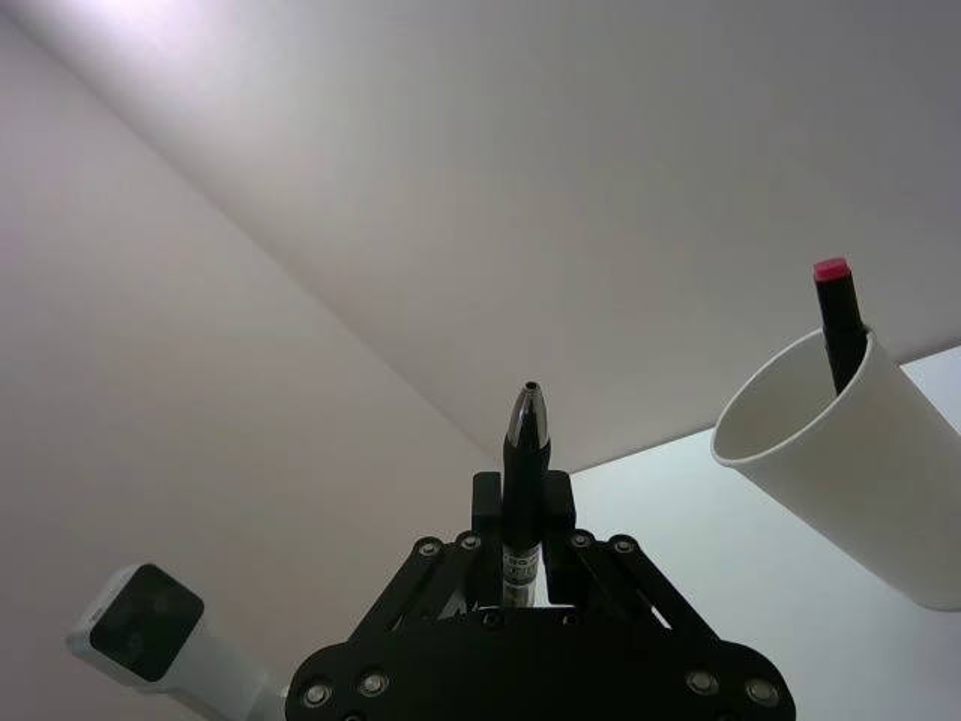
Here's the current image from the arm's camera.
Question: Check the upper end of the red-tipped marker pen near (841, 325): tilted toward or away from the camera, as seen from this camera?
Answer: toward

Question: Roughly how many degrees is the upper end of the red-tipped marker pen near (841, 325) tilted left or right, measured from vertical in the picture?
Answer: 9° left

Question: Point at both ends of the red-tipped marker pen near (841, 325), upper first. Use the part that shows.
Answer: (831, 259) and (852, 391)

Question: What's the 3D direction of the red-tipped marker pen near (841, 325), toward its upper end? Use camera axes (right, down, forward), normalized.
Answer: [-0.33, -0.90, -0.28]

